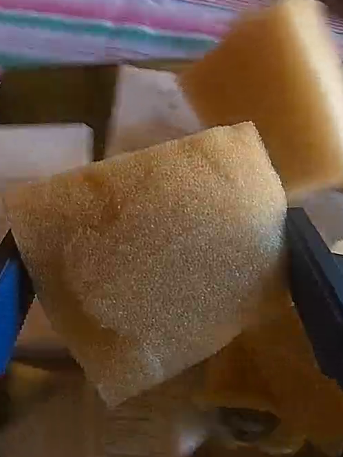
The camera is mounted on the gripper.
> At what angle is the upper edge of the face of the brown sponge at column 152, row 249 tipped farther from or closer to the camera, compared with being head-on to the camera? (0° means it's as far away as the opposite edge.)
0 deg
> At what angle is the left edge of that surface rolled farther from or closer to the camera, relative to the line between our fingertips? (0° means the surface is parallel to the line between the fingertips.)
6 deg closer
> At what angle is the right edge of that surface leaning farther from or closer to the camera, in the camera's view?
6 deg farther
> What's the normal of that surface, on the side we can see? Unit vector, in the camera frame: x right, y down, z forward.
[0.14, -0.06, -0.99]
